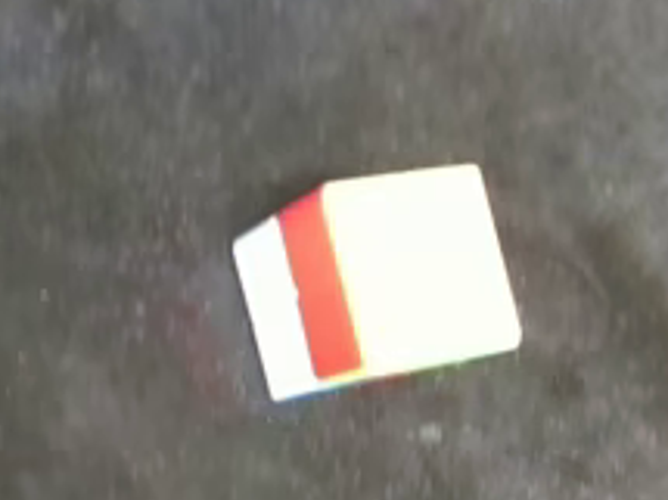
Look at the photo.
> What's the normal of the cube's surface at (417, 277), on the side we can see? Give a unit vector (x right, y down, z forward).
x=0.50, y=-0.25, z=-0.83
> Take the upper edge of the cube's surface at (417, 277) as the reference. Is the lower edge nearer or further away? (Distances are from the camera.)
nearer
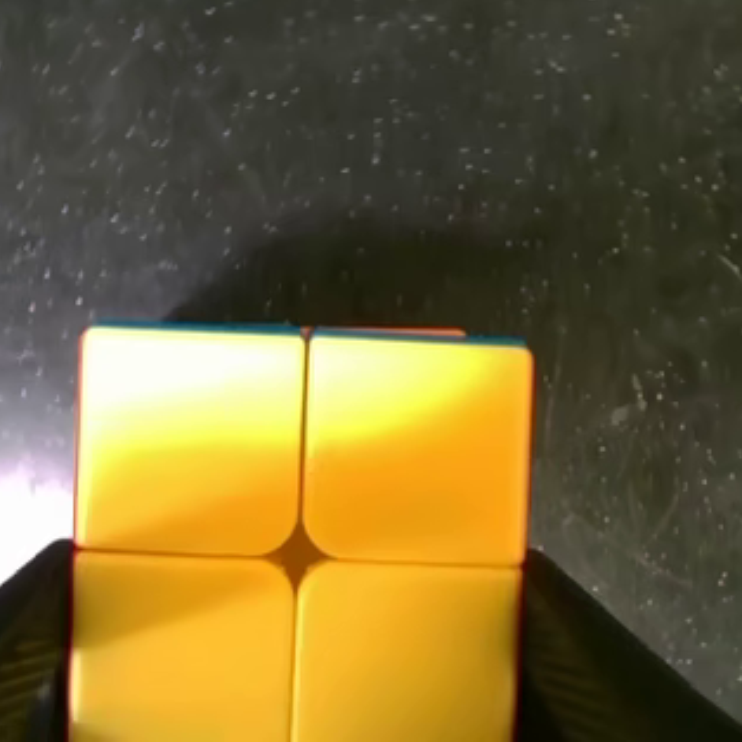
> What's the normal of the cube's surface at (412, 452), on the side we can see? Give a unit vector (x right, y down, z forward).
x=0.13, y=0.01, z=-0.99
